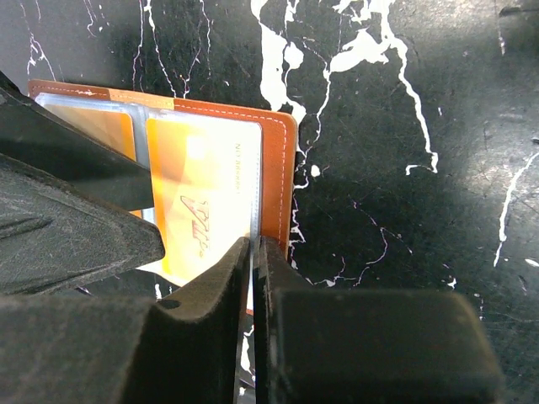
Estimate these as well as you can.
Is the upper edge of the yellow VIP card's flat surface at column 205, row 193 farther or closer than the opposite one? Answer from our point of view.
Closer
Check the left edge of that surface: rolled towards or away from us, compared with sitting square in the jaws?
Away
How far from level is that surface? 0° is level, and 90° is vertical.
3°
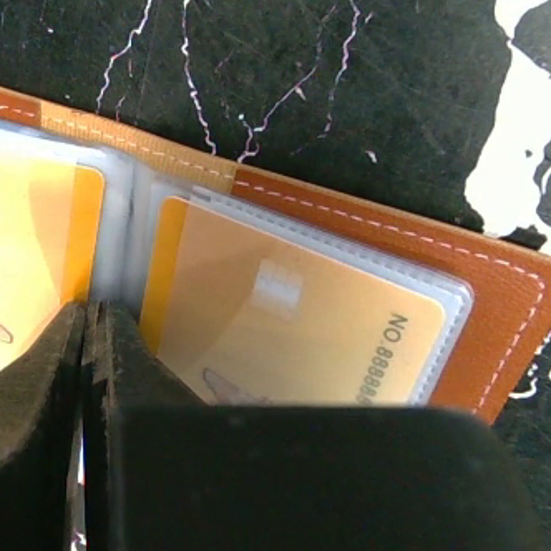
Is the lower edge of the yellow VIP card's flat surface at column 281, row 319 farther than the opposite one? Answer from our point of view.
Yes
